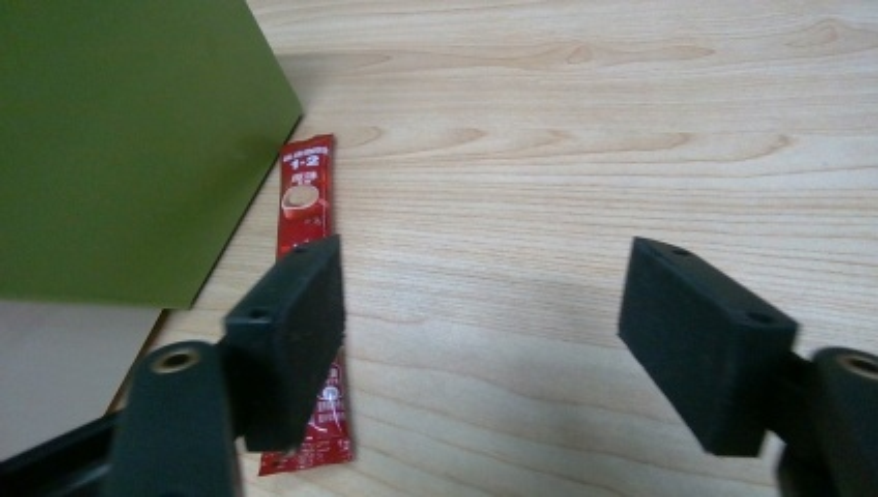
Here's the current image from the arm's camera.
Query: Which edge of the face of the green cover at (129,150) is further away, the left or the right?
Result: The right edge.
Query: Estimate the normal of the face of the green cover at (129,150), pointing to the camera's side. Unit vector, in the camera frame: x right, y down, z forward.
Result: [0.95, 0.08, -0.29]
